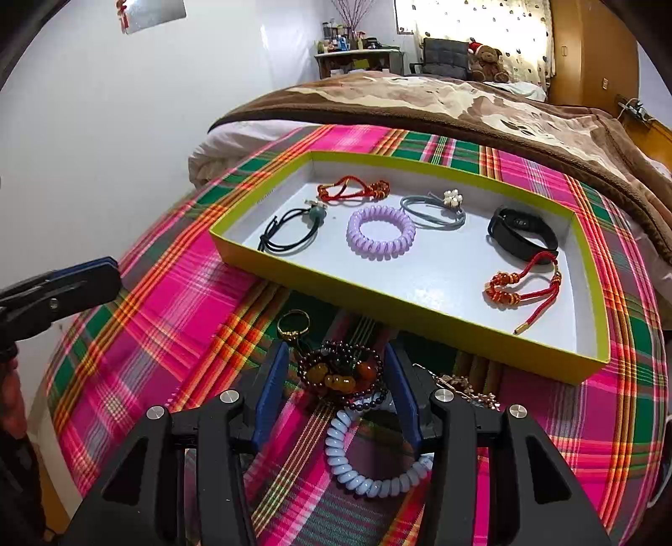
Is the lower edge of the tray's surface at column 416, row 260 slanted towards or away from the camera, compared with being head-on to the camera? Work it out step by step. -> Normal (right, down, forward): (-0.12, -0.65, -0.75)
Result: Towards the camera
